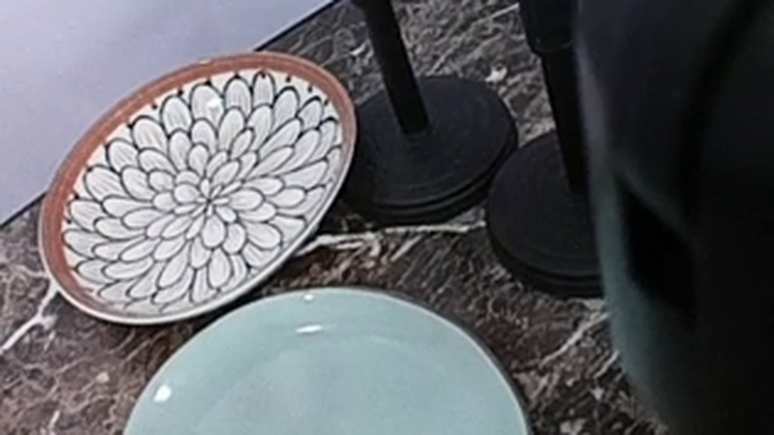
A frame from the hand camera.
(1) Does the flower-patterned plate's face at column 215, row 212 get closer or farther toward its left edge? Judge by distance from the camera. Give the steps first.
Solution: Normal (right, down, forward): [-0.30, -0.65, -0.70]
Result: Farther
